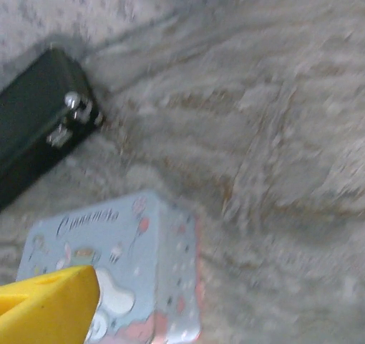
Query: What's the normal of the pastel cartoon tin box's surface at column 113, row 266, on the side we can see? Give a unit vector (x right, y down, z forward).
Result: (-0.54, -0.38, -0.75)
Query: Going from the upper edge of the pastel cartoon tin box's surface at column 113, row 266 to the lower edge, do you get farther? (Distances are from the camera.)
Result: no
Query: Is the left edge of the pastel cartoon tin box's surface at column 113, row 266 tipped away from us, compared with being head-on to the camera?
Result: yes
